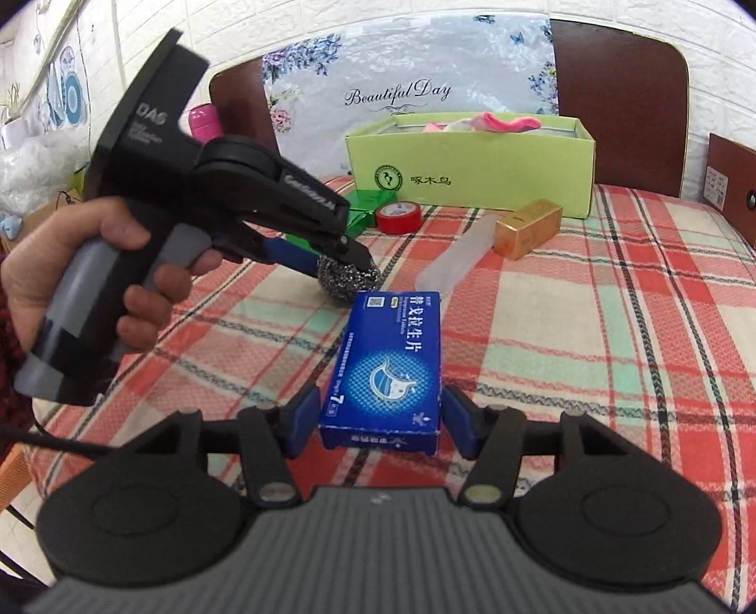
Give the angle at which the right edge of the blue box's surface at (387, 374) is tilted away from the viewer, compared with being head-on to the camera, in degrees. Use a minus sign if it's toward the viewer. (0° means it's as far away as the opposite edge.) -7
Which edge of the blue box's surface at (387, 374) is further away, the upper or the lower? Upper.
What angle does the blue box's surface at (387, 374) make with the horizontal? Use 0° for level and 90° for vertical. 2°.
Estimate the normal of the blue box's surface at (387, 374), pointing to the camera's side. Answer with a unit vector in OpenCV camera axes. [-0.11, -0.77, -0.63]
